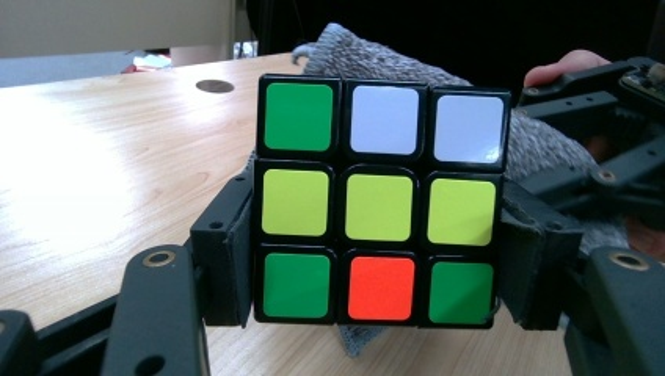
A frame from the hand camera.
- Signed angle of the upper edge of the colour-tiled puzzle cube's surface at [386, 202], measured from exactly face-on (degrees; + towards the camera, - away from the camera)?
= 7
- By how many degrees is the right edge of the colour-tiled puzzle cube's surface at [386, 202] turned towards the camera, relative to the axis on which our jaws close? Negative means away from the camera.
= 4
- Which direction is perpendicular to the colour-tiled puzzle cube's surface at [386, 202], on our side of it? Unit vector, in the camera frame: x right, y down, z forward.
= x=-0.06, y=0.08, z=-1.00
